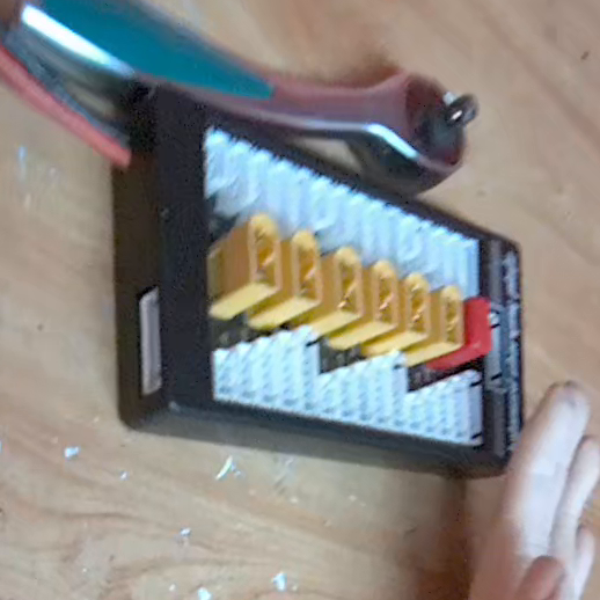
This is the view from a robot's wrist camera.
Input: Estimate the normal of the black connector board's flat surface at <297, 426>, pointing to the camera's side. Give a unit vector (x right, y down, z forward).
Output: x=0.71, y=-0.31, z=-0.64
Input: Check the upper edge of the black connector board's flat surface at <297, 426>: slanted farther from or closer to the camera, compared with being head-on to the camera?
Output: Farther.
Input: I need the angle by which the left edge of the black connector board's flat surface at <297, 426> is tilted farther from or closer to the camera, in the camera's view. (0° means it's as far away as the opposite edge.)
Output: 47 degrees closer.
